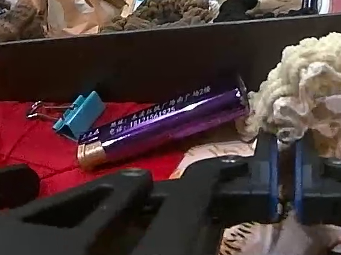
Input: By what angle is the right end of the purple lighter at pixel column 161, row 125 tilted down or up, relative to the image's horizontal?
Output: Up by 21°.
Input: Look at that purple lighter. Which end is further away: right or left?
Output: The left end.
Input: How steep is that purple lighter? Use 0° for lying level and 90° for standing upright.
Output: 7°.
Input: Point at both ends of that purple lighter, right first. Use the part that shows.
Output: column 246, row 91 and column 76, row 157
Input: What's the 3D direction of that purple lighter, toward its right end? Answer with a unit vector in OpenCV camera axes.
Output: (0.90, -0.36, -0.24)
